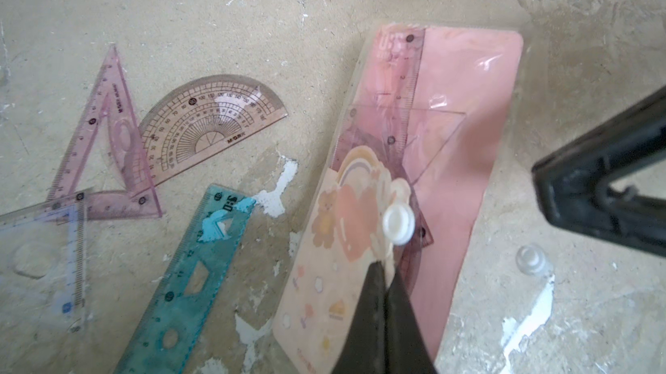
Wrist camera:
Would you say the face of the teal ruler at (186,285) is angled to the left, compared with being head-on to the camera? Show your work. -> Normal (right, down, forward): (-0.13, -0.20, -0.97)
Result: Yes.
